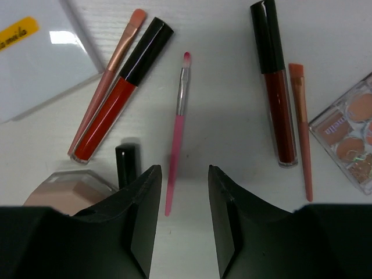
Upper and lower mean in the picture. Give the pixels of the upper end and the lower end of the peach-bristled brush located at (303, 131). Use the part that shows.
(295, 62) and (311, 201)
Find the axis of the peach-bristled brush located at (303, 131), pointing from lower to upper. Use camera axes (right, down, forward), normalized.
x=-0.28, y=-0.90, z=-0.34
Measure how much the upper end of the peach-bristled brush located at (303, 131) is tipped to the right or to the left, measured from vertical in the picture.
to the left by 7°
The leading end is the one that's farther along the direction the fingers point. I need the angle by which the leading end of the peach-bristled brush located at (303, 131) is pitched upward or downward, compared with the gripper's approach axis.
upward by 62°
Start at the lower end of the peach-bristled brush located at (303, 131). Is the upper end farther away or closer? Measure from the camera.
closer
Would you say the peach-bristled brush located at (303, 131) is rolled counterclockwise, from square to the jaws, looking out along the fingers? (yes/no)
yes
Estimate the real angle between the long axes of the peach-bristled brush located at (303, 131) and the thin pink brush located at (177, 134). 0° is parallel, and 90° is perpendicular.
24°
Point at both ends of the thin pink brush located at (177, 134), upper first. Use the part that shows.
(187, 52) and (167, 216)
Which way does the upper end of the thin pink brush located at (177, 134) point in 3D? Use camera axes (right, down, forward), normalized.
x=0.13, y=-0.93, z=-0.35
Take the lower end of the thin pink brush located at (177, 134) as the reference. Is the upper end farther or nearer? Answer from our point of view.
nearer
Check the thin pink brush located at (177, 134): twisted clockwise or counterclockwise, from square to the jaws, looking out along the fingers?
clockwise
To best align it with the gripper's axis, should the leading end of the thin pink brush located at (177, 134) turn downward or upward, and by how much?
turn it downward by 61°
